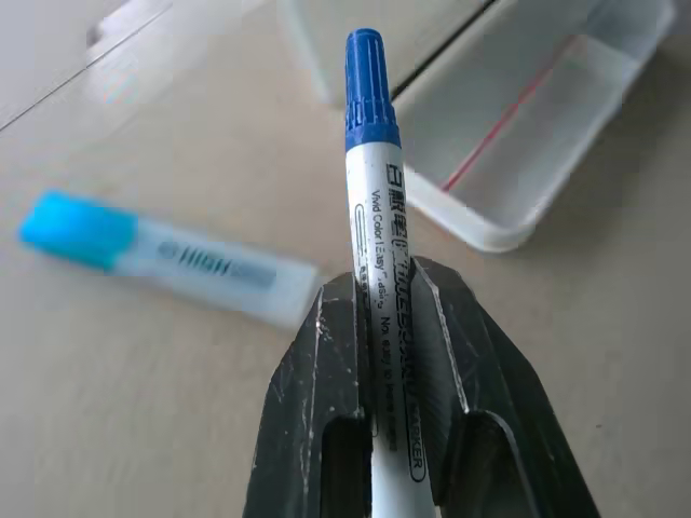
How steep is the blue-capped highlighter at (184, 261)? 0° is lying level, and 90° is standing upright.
1°
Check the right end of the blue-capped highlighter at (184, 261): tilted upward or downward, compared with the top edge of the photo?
down
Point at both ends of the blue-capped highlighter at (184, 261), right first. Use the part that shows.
(313, 303) and (27, 211)
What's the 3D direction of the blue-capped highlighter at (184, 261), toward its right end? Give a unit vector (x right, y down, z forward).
x=0.95, y=0.30, z=-0.01
